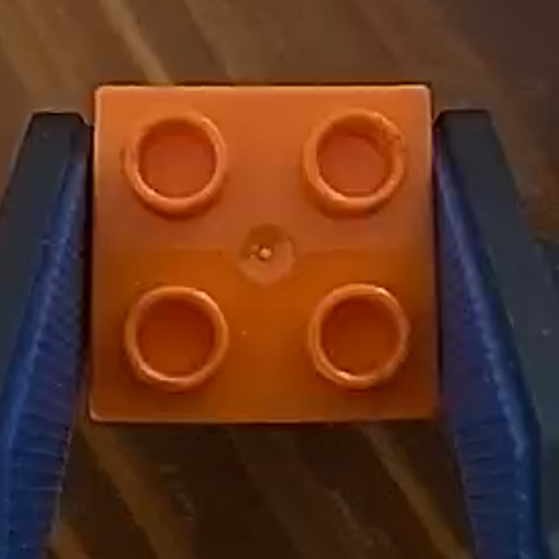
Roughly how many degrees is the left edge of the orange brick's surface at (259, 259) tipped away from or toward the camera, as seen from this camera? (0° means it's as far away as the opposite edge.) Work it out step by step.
Normal (right, down, forward): [-0.01, 0.00, -1.00]
Result: away by 1°
